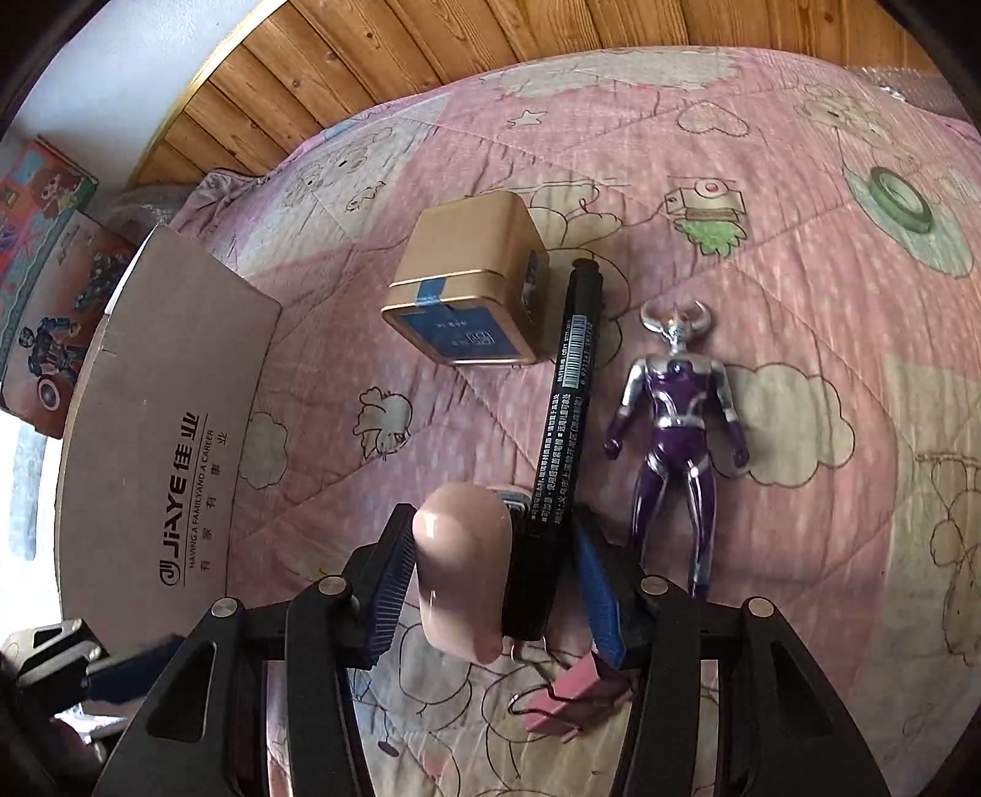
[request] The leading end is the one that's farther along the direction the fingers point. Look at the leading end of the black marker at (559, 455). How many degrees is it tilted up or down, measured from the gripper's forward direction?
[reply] Up by 61°
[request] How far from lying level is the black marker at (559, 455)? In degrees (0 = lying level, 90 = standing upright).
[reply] 0°
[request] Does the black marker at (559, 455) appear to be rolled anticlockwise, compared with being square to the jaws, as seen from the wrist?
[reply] No
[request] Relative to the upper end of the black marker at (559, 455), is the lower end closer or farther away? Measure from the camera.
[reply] Closer
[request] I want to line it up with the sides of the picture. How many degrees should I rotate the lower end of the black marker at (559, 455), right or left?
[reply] Turn it right by 10°
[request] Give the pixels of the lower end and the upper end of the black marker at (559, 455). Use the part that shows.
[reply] (516, 647) and (588, 259)
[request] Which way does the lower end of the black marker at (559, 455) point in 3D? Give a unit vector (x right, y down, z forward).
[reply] (-0.21, 0.94, -0.28)
